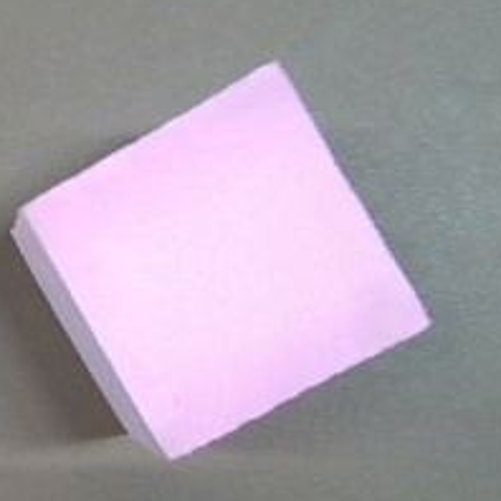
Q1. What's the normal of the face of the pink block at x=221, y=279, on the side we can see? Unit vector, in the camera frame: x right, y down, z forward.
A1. x=0.26, y=-0.05, z=-0.96

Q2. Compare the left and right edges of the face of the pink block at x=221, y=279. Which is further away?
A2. right

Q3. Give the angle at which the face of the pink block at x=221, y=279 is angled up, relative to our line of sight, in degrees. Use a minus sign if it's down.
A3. 1

